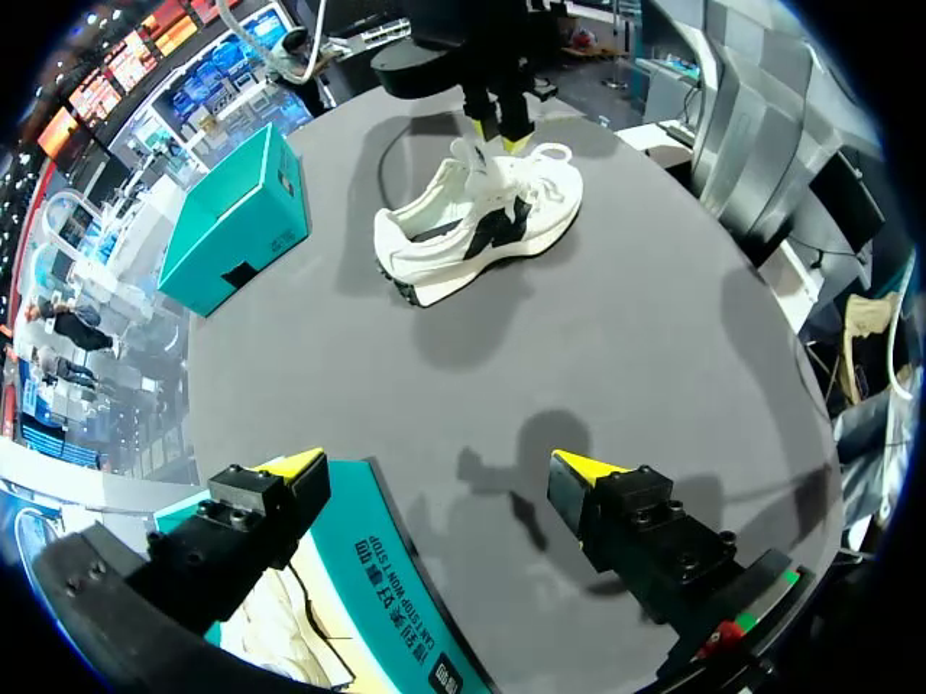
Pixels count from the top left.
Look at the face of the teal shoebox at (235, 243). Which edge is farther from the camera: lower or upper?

Lower.

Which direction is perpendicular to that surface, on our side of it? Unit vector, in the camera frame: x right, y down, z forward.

x=0.45, y=0.81, z=-0.38

